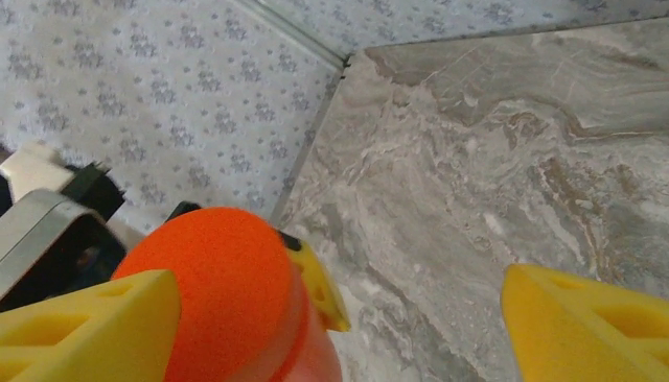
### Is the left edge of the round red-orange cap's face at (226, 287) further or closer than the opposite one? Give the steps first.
Normal (right, down, forward): [-0.09, -0.54, -0.83]
Result: Further

